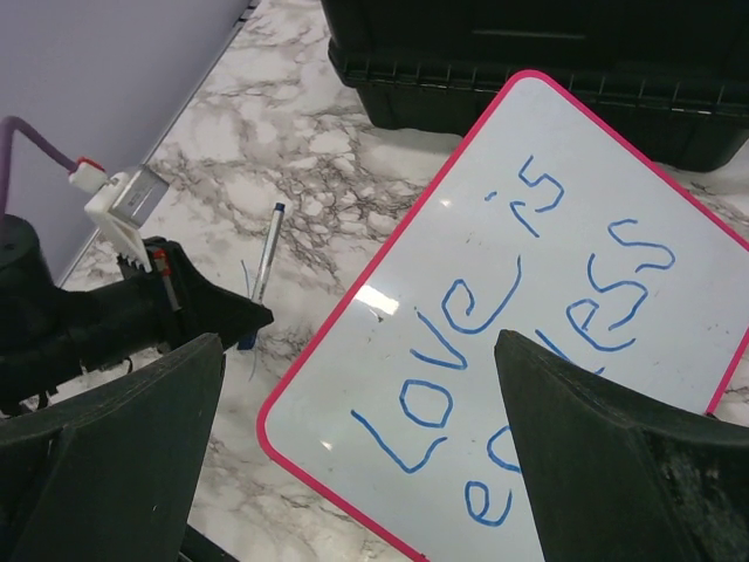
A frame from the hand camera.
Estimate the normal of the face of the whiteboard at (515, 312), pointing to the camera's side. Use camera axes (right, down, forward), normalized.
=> (0.16, -0.14, -0.98)
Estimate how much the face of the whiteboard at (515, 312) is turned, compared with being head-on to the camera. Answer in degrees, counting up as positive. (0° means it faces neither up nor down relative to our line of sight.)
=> 5
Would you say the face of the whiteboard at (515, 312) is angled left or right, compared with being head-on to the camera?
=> right
